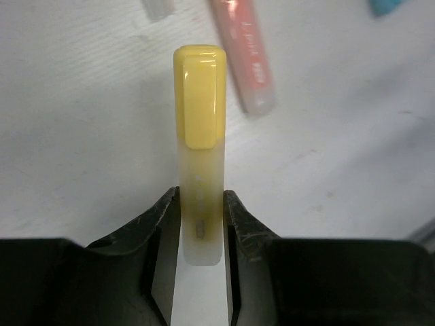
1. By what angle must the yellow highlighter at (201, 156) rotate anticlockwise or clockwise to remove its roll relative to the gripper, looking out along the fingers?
turn it anticlockwise by 1°
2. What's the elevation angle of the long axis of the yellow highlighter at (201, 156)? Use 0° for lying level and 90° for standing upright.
7°
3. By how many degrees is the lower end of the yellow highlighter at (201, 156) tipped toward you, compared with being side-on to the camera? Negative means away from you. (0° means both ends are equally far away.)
-24
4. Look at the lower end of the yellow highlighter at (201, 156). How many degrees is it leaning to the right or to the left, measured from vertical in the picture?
0°
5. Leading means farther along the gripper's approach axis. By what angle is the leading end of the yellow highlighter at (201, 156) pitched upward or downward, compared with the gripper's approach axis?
upward by 62°
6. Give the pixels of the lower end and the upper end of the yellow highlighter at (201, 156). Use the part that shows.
(201, 265) and (202, 45)
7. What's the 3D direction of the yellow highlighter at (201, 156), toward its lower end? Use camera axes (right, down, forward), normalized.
x=-0.03, y=0.93, z=0.37
